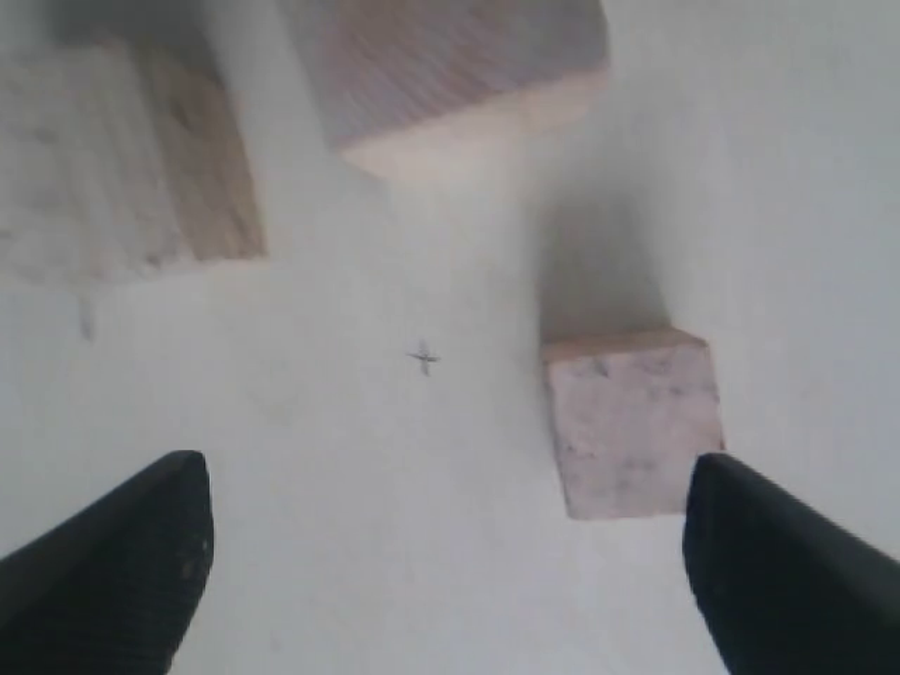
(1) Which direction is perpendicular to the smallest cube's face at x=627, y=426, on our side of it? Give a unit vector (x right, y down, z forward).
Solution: x=-0.18, y=0.09, z=-0.98
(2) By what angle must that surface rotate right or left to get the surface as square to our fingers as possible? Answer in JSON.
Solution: {"turn": "right", "degrees": 12}
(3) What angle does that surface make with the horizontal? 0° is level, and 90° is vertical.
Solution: 7 deg
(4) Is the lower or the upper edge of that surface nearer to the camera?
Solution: the upper edge
